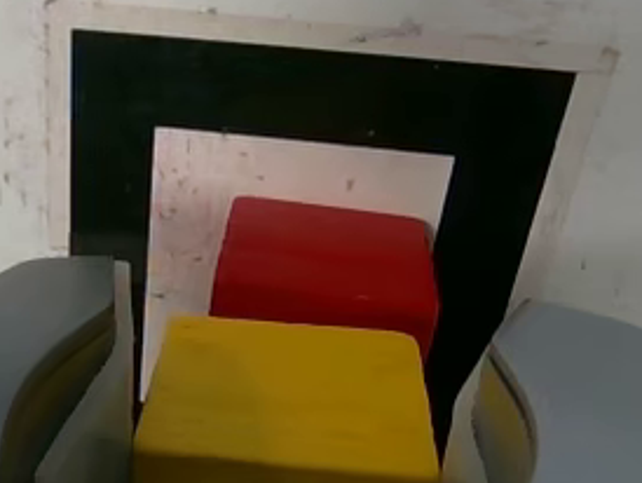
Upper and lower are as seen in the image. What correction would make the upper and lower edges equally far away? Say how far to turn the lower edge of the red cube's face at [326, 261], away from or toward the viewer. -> turn it away from the viewer by 63°
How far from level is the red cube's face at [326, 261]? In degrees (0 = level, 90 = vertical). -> 88°
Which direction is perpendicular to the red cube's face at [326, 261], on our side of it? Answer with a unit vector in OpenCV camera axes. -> [0.14, -0.89, -0.43]
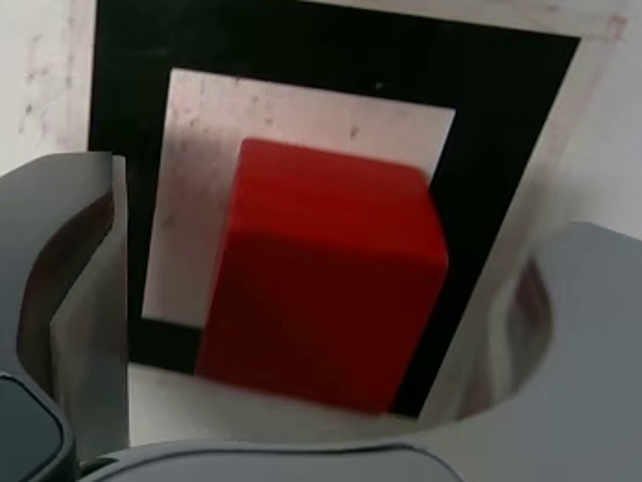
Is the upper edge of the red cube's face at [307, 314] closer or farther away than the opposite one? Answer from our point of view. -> closer
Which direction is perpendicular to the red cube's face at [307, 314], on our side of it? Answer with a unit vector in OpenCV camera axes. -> [0.03, 0.48, -0.88]
